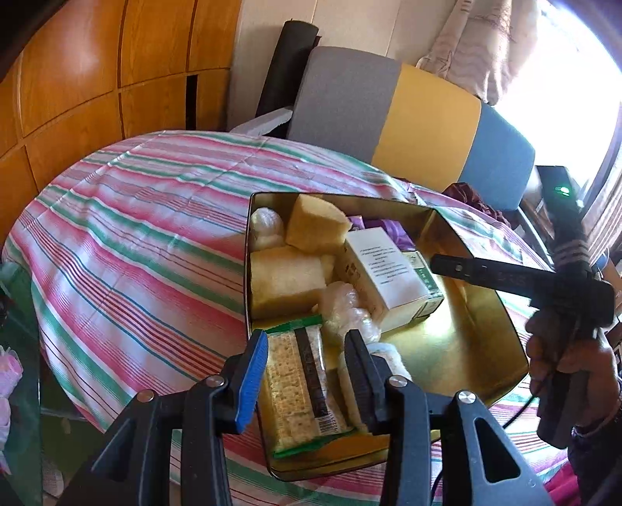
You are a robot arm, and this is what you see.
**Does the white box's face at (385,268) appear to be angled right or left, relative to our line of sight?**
right

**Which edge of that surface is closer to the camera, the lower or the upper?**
the lower edge

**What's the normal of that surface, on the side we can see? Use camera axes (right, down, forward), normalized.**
x=0.09, y=-0.69, z=-0.72

